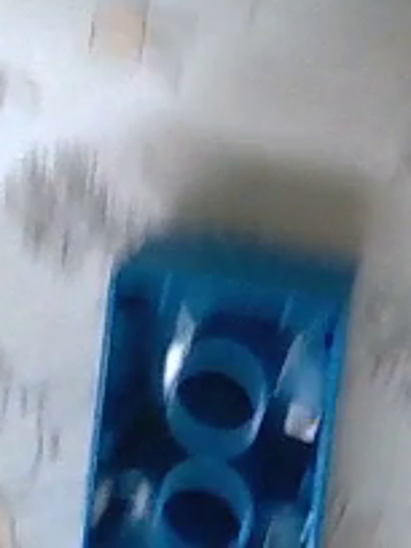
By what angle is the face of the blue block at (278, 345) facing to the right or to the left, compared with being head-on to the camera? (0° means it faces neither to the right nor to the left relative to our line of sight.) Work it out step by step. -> Normal (right, down, forward): (-0.20, 0.36, -0.91)
Result: left by 9°
